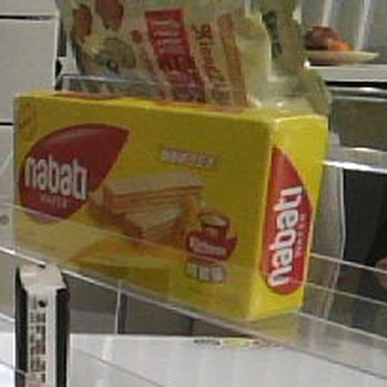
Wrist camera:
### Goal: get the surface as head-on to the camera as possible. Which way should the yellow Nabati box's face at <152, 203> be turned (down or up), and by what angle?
Turn it 7 deg up.

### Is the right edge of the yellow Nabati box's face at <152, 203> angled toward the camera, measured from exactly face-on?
Yes.

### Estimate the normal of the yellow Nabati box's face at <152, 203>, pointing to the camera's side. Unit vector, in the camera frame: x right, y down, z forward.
[-0.70, 0.07, -0.71]

